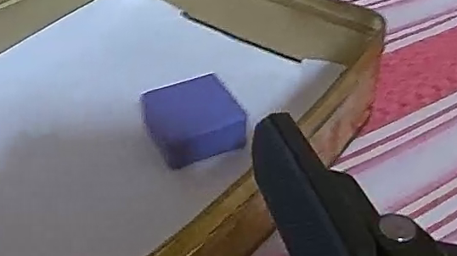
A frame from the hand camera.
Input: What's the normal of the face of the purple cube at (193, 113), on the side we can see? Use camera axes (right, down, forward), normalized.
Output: x=0.04, y=-0.73, z=-0.68
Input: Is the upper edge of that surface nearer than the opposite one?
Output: no
